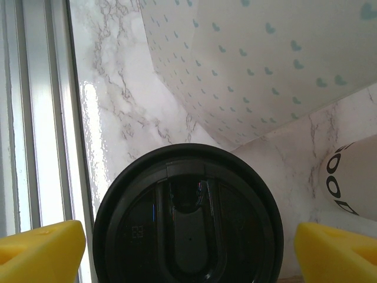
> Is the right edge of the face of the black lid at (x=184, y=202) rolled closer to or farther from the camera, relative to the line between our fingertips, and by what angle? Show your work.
Normal (right, down, forward): [0.00, -0.09, -1.00]
Line between the fingertips: [1.00, 0.00, -0.01]
Result: 0 deg
